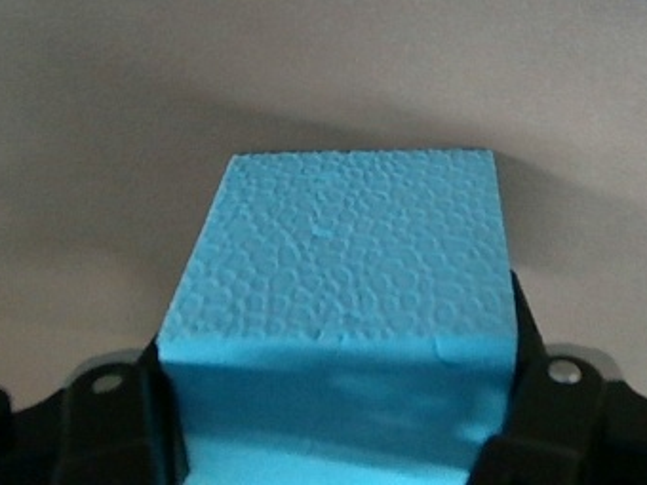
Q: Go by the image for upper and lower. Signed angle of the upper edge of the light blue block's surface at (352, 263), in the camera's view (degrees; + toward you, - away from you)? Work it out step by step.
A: Normal (right, down, forward): (-0.08, -0.79, -0.61)
Result: -50
